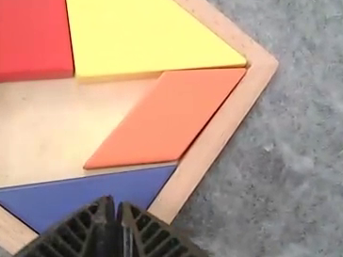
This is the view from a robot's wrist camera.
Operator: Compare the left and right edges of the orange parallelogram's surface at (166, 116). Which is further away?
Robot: The right edge.
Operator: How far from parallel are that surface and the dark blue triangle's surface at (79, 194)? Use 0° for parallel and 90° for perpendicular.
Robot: 1 degree.
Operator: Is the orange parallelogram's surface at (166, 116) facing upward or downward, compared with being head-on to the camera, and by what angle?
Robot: 13 degrees upward.
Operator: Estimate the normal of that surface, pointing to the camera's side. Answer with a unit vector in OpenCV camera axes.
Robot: x=0.25, y=-0.20, z=-0.95
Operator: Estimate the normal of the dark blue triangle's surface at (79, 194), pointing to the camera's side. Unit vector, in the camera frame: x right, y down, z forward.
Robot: x=0.24, y=-0.21, z=-0.95
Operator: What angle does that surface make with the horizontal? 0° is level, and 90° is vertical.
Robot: 2 degrees.
